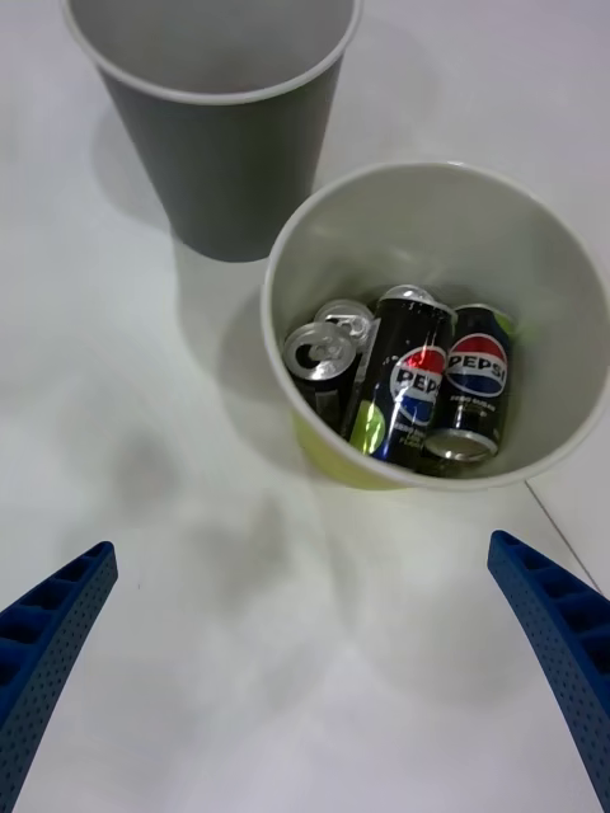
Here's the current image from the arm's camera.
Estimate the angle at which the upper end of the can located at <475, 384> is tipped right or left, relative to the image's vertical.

10 degrees right.

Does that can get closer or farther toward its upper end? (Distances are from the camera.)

Farther.

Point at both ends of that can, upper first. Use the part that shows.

<488, 304> and <462, 462>

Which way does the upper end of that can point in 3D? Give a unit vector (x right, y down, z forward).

x=0.27, y=-0.89, z=0.36

